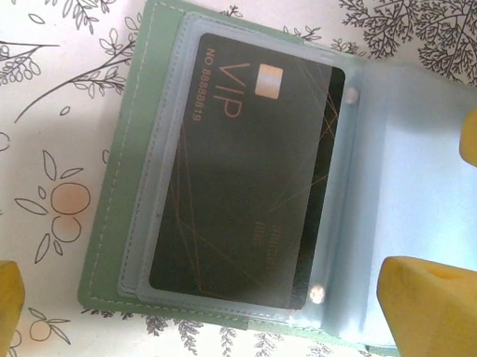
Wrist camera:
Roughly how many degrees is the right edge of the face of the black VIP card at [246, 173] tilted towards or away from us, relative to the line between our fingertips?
8° away.
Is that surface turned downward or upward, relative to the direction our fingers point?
Up.
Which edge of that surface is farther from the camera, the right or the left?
Right.
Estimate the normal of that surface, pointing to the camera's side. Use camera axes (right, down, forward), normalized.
x=0.24, y=0.01, z=-0.97
